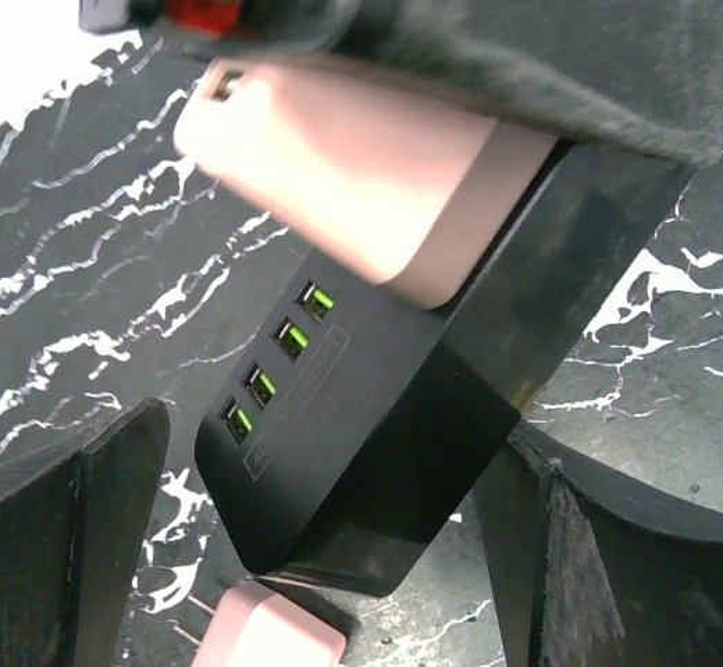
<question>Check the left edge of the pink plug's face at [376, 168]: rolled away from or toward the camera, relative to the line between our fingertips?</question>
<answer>Toward the camera.</answer>
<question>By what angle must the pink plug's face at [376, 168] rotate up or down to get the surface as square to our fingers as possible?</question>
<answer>Turn it down by 23°.</answer>
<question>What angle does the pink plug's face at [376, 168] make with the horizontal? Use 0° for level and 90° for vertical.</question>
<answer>56°.</answer>
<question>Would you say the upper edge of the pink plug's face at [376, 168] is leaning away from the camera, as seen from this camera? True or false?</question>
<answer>False.</answer>
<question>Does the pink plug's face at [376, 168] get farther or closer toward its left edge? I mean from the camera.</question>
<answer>Closer.</answer>
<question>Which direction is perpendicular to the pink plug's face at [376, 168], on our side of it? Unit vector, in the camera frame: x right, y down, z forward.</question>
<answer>[0.42, 0.41, -0.81]</answer>
